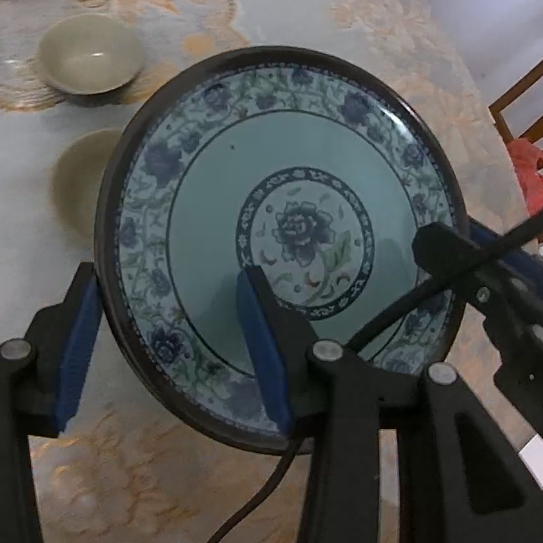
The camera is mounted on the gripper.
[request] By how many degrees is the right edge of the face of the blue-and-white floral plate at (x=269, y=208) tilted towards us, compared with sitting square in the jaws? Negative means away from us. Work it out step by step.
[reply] Normal (right, down, forward): (0.38, -0.01, -0.93)
Line between the fingertips: (0.96, -0.03, 0.27)
Result: -6
